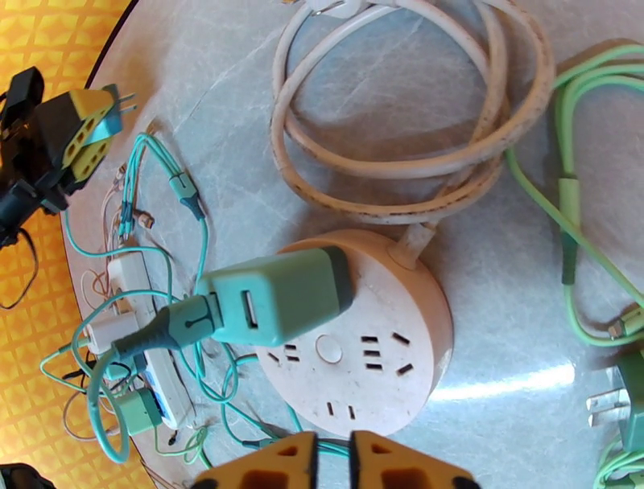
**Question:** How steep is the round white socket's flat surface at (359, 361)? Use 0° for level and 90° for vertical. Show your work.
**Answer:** Normal (right, down, forward): (-0.56, 0.16, -0.81)
Up: (-0.57, 0.16, -0.80)
Result: 1°

